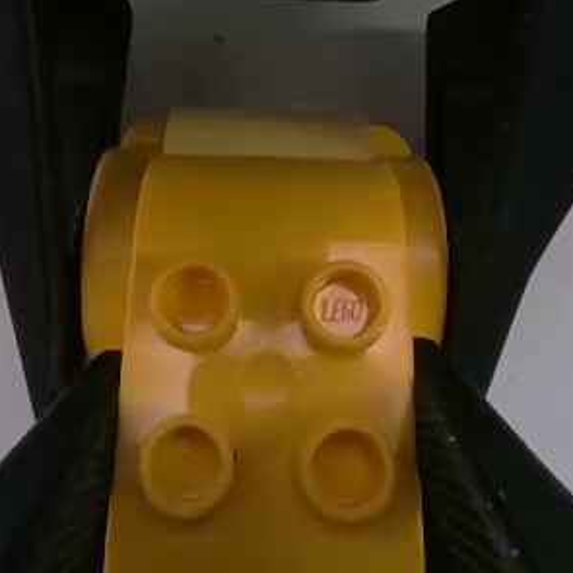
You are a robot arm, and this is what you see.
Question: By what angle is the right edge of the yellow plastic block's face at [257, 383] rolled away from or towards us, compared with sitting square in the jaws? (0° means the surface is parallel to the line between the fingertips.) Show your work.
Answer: Normal (right, down, forward): [0.02, -0.16, -0.99]
Line between the fingertips: [1.00, -0.01, 0.03]
Result: Towards us by 1°.

